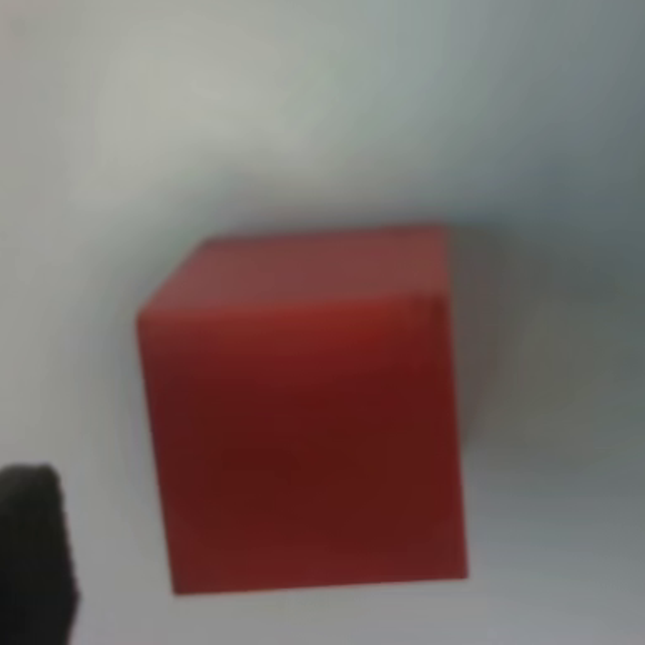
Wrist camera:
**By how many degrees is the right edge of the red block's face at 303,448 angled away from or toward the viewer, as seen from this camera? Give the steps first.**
Normal (right, down, forward): x=-0.09, y=0.27, z=-0.96
Result: 6 degrees toward the viewer

